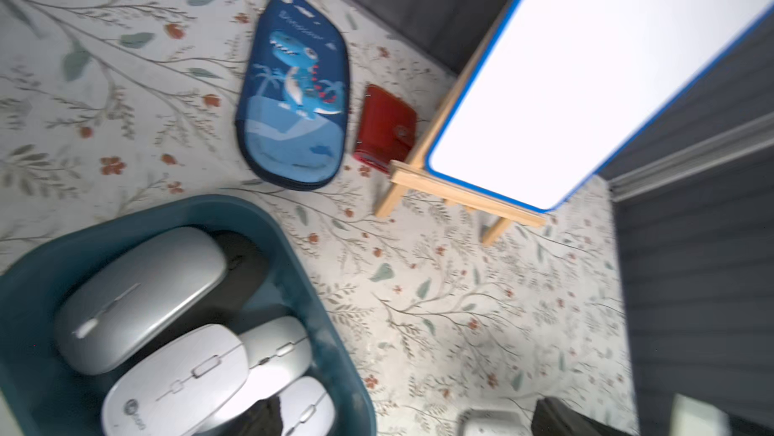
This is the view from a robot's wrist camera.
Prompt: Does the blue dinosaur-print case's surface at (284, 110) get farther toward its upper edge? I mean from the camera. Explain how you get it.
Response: Normal (right, down, forward): (0.38, -0.28, -0.88)
Result: Yes.

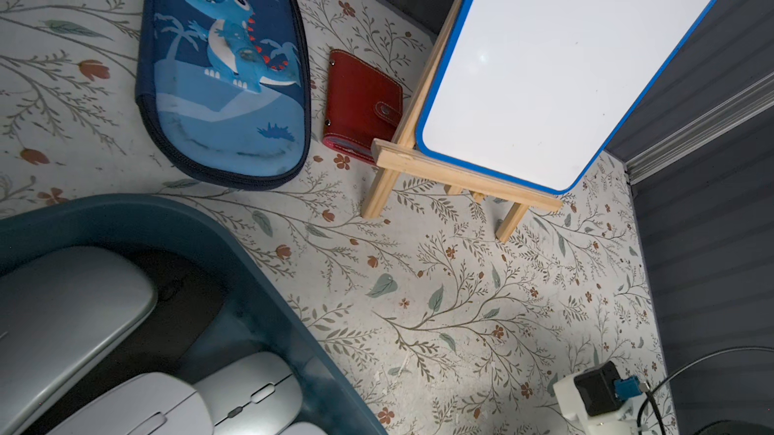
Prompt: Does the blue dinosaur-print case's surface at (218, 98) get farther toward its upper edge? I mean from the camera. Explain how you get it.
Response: Normal (right, down, forward): (0.33, -0.39, -0.86)
Result: Yes.

